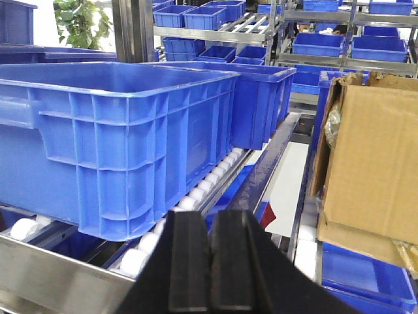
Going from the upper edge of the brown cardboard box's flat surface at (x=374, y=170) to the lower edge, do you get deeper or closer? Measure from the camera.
deeper
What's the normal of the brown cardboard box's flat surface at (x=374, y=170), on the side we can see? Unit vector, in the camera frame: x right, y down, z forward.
x=-0.43, y=0.22, z=-0.87
